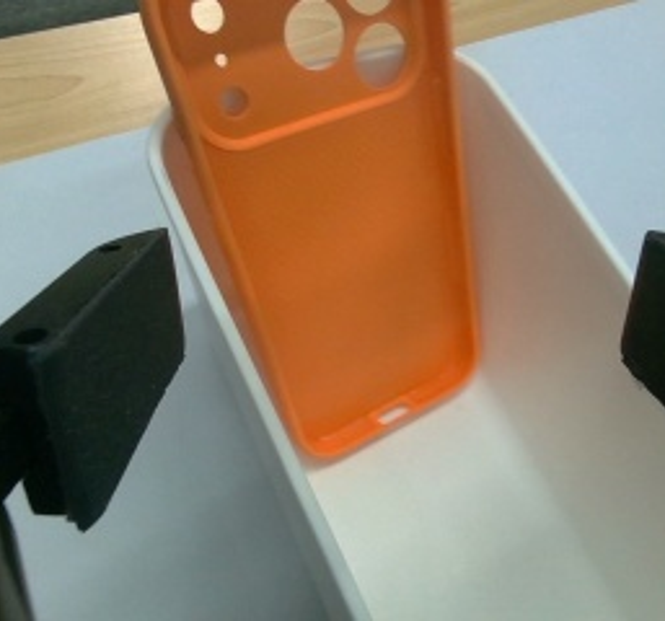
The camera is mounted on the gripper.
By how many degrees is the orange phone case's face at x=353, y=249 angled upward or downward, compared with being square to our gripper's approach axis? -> downward by 9°
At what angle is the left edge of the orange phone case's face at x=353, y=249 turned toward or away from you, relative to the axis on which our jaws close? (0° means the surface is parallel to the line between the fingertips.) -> toward me by 26°
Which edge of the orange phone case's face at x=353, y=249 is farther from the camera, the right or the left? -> the right edge
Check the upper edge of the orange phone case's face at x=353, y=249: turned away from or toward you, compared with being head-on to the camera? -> toward me
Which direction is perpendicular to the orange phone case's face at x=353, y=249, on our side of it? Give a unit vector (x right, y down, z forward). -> [0.39, 0.40, -0.83]
